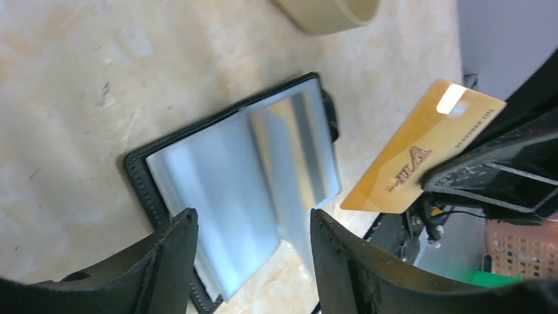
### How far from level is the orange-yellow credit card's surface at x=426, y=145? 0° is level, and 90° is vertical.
46°

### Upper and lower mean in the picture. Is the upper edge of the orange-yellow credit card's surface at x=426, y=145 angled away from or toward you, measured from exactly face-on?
Toward

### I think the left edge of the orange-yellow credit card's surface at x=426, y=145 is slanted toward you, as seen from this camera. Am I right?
Yep

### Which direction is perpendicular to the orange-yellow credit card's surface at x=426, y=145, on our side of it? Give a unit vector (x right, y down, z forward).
[0.23, 0.59, -0.77]

